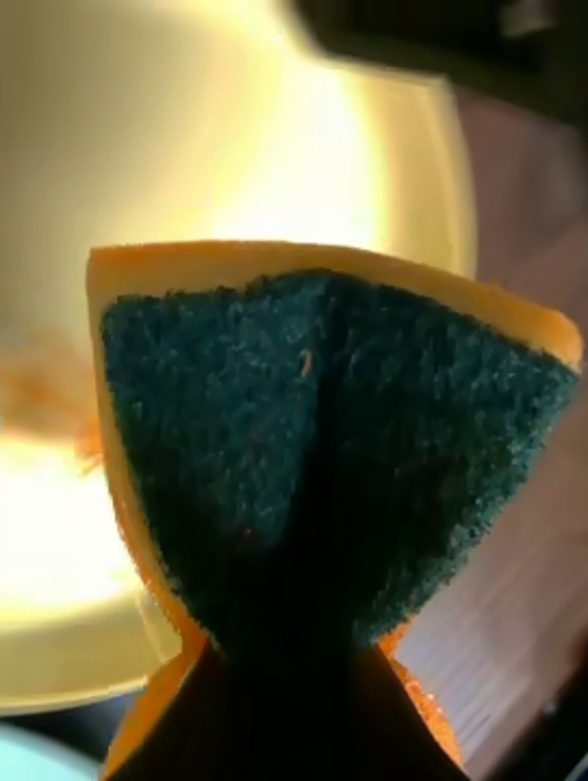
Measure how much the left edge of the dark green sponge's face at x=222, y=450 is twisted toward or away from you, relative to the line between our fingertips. 6° toward
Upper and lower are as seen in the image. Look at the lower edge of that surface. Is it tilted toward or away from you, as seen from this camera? Away
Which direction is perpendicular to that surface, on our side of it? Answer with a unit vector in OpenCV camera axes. (0.12, 0.08, -0.99)
